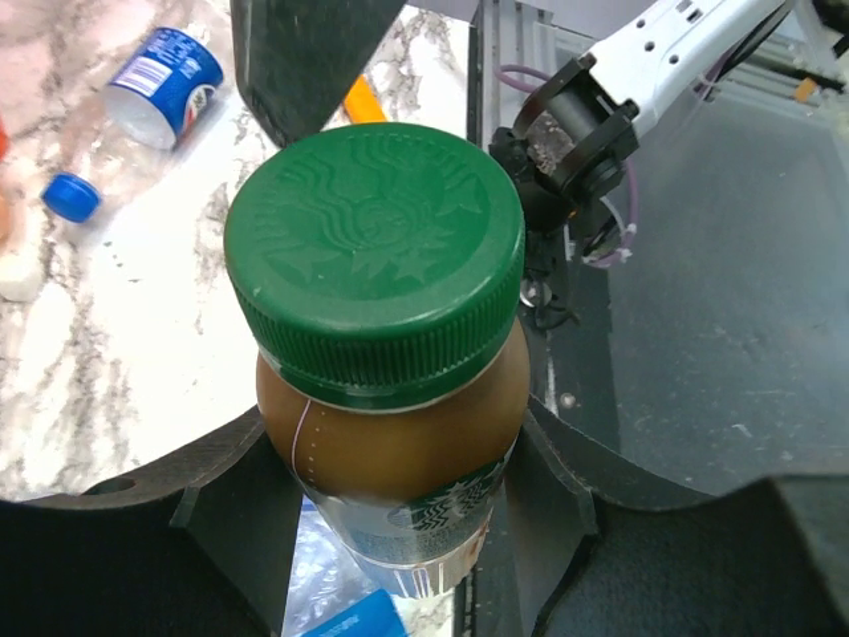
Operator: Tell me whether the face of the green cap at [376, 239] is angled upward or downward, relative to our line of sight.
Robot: up
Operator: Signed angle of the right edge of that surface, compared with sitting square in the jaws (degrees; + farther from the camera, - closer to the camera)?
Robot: -1
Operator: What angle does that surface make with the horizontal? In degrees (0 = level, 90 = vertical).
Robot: 18°
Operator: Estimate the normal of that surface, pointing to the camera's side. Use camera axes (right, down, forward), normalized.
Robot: [-0.02, -0.56, -0.83]
